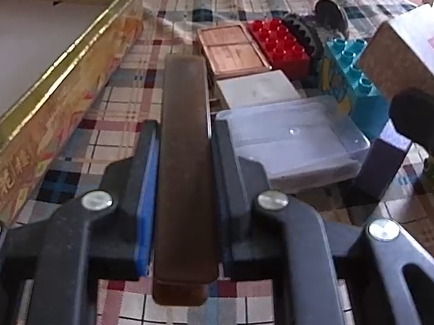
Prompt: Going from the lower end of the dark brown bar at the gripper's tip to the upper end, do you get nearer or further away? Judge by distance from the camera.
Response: further away

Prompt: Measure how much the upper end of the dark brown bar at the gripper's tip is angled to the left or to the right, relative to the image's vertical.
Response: 1° to the left

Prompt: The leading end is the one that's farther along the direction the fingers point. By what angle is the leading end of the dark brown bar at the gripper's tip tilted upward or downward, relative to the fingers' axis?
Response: 21° upward

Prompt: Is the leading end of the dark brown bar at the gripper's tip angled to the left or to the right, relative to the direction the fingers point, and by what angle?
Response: 1° to the left

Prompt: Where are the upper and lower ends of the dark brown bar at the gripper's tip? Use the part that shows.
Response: (182, 54) and (188, 305)

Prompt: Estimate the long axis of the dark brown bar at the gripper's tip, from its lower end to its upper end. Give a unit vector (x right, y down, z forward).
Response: (-0.08, -0.82, 0.57)

